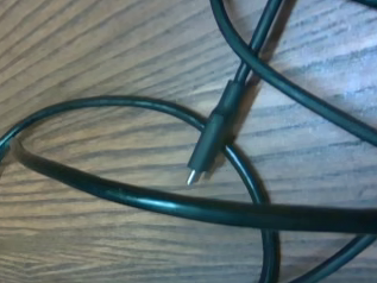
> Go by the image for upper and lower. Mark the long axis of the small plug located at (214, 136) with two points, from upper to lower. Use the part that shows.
(239, 82) and (190, 185)
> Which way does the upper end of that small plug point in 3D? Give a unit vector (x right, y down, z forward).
(0.38, -0.92, -0.13)
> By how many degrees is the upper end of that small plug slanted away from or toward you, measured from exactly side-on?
Toward me by 6°.
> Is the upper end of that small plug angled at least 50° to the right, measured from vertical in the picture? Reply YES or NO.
NO
